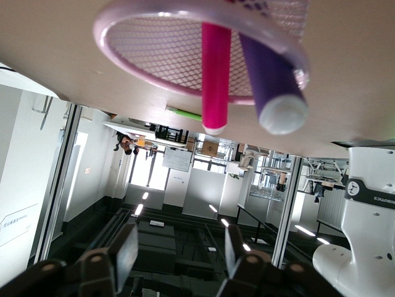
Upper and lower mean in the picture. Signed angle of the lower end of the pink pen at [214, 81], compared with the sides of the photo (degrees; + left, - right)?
1
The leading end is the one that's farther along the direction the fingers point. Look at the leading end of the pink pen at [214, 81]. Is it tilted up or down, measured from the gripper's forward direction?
Down.
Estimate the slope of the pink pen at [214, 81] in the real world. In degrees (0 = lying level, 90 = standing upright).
56°.
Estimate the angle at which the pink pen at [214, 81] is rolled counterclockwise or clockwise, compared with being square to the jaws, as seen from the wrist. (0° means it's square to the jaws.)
0°.
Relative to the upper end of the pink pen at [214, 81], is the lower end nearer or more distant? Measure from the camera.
More distant.
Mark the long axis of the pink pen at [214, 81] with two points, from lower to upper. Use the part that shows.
[213, 134] and [216, 23]
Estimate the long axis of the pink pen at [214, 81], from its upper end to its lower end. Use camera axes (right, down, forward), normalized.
x=0.01, y=0.87, z=0.48
